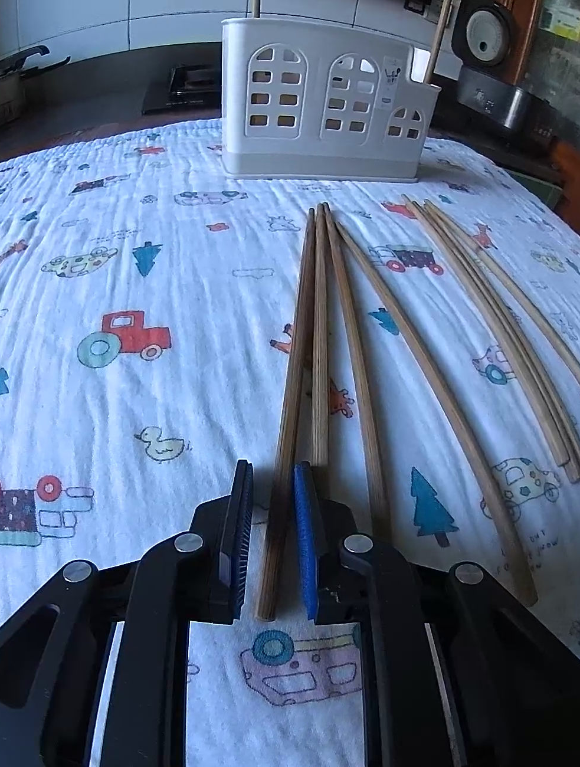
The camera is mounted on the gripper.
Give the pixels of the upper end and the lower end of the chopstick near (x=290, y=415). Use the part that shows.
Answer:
(x=313, y=209) and (x=263, y=620)
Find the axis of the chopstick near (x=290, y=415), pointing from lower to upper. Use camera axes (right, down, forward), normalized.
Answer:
x=0.10, y=-0.82, z=0.56
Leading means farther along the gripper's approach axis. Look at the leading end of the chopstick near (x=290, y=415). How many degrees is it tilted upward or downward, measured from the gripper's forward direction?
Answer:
Upward by 40 degrees
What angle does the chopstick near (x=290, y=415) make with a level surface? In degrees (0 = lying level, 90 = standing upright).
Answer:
2 degrees
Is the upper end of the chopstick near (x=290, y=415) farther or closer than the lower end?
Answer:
Farther
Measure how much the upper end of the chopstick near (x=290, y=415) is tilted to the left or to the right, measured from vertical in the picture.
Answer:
To the right by 7 degrees
